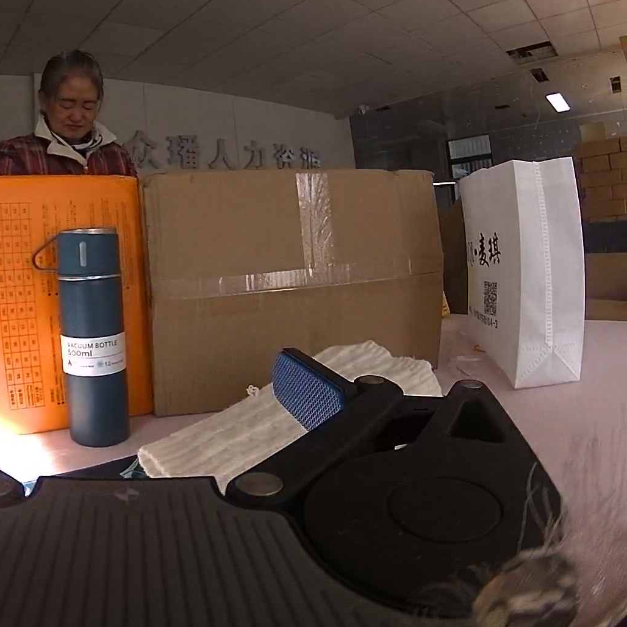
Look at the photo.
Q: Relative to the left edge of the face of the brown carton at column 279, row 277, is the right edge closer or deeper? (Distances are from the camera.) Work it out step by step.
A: Normal (right, down, forward): (0.43, 0.12, -0.89)
Result: Deeper
